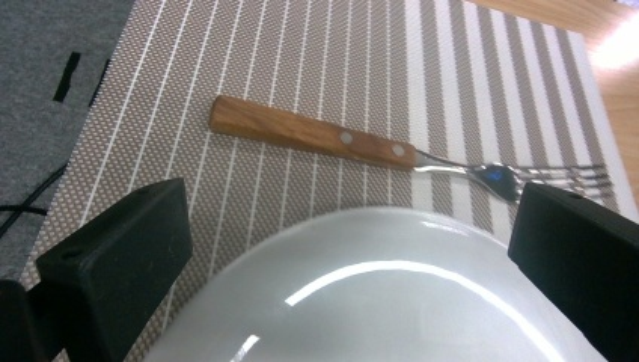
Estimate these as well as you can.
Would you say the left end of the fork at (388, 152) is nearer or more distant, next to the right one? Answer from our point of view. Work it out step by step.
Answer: Ends: left (211, 113); right (607, 201)
Axis, right to left (right, down, forward): x=-0.95, y=-0.17, z=-0.28
Result: Nearer.
